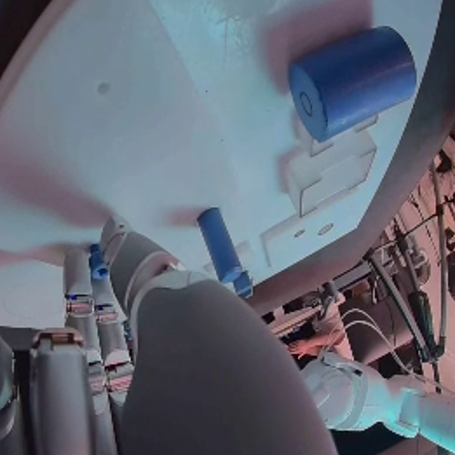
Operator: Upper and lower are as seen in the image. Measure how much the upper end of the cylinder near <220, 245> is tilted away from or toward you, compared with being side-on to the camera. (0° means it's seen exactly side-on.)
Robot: Away by 29°.
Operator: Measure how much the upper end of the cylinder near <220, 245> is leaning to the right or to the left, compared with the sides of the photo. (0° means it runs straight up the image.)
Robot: Left by 22°.
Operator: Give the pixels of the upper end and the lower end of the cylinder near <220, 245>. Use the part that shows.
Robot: <205, 211> and <234, 280>
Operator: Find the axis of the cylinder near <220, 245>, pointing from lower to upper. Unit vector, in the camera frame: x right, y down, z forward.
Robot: x=-0.42, y=-0.76, z=0.51
